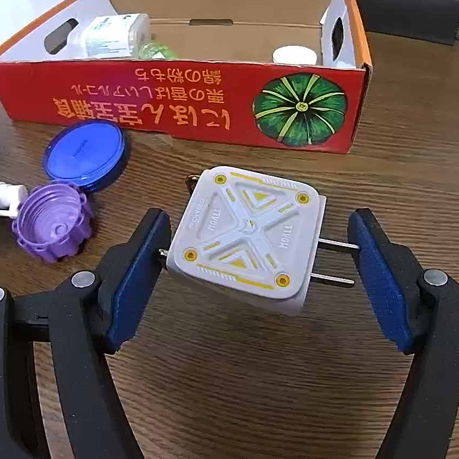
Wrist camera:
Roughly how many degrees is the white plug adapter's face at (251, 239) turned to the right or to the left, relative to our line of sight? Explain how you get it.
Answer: Normal (right, down, forward): x=-0.08, y=-0.36, z=-0.93
Result: To the left by 1 degree
